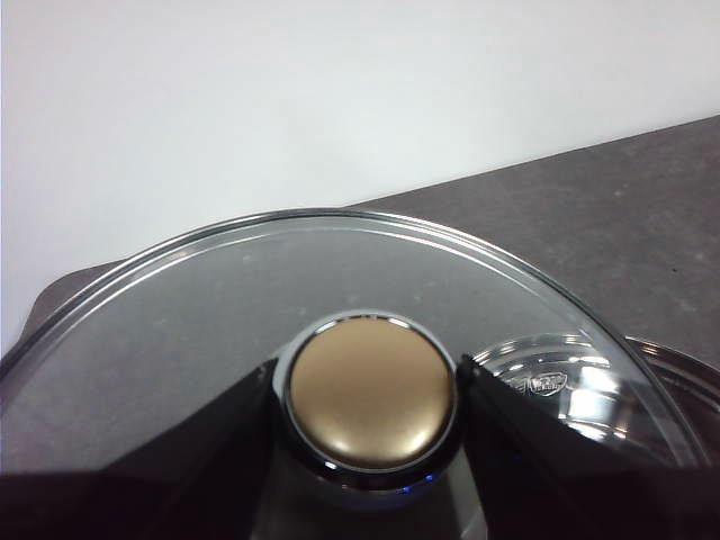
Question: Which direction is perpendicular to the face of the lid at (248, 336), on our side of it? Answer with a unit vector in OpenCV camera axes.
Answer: x=0.00, y=-0.60, z=-0.80

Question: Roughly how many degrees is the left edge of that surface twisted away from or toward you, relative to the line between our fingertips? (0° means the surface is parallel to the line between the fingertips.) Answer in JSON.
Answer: {"direction": "toward", "degrees": 1}

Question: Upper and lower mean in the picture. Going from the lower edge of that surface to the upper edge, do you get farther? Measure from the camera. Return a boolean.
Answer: true

